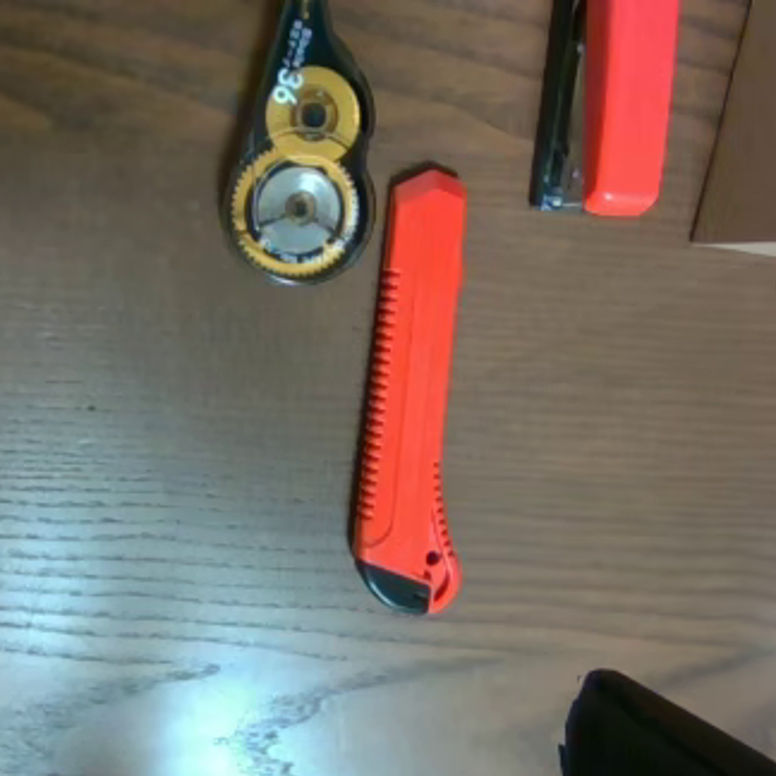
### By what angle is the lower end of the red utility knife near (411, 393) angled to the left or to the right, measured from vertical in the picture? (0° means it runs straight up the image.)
6° left

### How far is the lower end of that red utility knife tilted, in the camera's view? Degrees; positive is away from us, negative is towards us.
5

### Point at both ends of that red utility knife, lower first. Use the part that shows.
(388, 609) and (434, 168)

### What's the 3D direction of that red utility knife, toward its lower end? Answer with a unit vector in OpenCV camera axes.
(-0.09, 0.99, 0.08)

